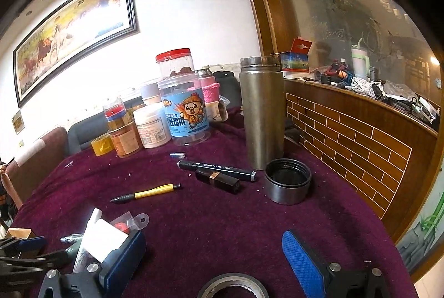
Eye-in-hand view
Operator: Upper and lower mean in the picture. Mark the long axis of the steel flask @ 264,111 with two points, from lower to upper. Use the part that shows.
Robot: 264,170 and 259,53
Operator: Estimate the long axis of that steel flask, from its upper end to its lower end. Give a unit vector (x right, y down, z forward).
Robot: (0.12, 0.90, 0.42)
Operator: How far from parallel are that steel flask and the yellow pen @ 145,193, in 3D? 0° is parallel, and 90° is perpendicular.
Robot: 89 degrees
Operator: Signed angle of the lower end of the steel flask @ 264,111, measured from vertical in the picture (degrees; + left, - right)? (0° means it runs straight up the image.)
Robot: -3
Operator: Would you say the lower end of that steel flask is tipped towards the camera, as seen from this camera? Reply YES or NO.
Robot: NO
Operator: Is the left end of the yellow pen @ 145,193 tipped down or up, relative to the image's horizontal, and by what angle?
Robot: down by 14 degrees
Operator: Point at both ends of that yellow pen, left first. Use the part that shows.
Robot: 110,202 and 181,185
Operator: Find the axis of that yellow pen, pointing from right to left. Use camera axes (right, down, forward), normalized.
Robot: (-0.97, 0.21, -0.13)
